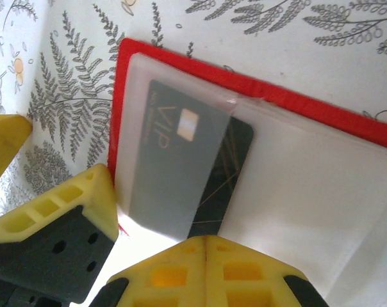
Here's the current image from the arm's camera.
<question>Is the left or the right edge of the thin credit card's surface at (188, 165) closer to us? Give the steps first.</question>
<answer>Normal (right, down, forward): (-0.55, 0.21, -0.81)
Result: Right</answer>
